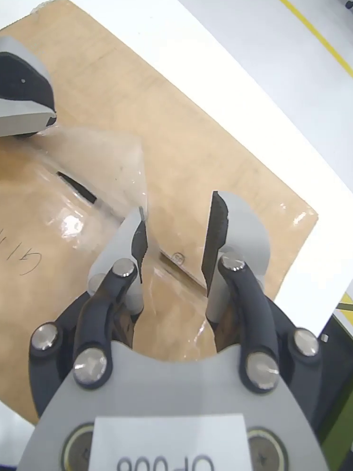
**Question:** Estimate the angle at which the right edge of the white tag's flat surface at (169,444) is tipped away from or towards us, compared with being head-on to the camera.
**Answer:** 2 deg towards

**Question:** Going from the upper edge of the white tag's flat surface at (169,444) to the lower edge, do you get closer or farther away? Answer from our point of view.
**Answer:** closer

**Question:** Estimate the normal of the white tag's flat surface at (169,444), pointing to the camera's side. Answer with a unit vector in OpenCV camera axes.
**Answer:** [-0.02, -0.79, -0.62]

